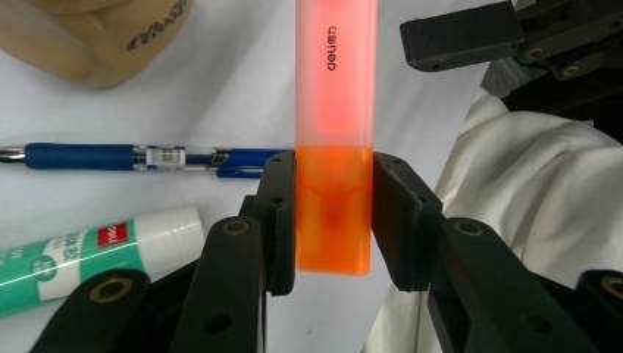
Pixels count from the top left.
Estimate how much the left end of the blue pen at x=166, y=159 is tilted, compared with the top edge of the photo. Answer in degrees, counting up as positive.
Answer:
2
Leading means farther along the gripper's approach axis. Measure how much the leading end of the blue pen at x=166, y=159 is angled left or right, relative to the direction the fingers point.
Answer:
Right by 67°
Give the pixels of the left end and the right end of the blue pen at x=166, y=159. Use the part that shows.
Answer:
x=0, y=154 and x=285, y=163
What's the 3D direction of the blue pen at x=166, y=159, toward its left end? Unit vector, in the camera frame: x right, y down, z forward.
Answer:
[-0.91, -0.02, -0.41]
